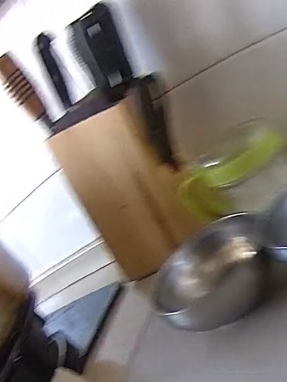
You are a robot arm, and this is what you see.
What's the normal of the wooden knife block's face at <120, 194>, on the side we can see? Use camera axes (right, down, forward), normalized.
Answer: (-0.36, 0.53, -0.77)
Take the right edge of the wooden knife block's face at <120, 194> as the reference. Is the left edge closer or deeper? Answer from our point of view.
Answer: deeper
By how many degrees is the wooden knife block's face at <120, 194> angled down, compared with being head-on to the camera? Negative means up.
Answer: 35
